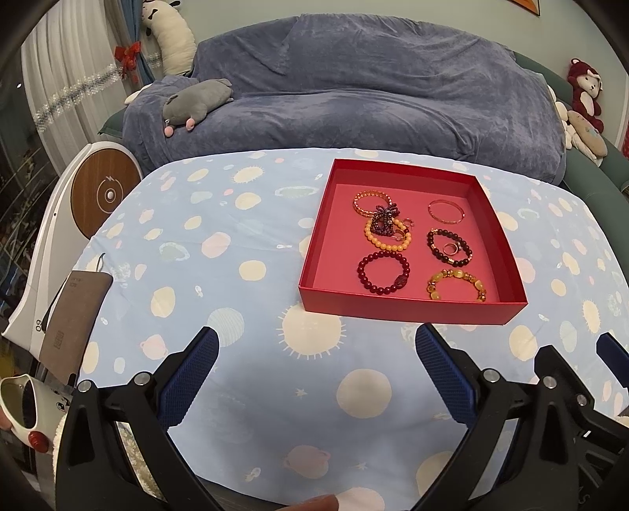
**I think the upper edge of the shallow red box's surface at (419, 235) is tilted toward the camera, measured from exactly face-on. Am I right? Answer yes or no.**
No.

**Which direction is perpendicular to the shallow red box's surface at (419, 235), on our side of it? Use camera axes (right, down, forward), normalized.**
[-0.08, -0.64, -0.77]

